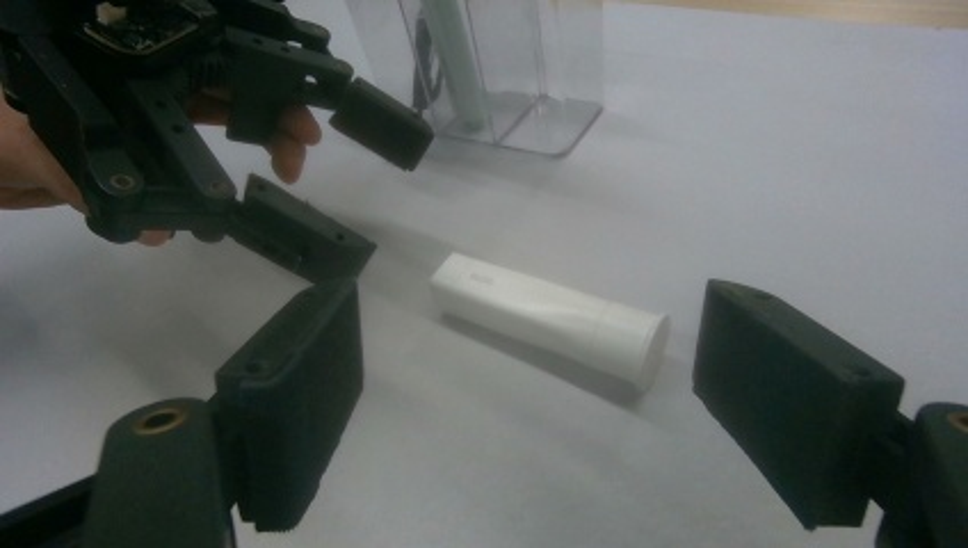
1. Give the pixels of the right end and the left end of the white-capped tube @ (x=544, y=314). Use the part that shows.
(x=662, y=356) and (x=433, y=275)
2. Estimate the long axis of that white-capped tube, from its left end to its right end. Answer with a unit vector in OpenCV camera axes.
x=0.80, y=0.26, z=-0.53
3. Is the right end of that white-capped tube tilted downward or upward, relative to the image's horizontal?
Downward
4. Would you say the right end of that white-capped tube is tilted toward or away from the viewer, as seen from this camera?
Toward the viewer
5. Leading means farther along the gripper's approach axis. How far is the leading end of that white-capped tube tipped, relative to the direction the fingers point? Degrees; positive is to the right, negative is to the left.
-54
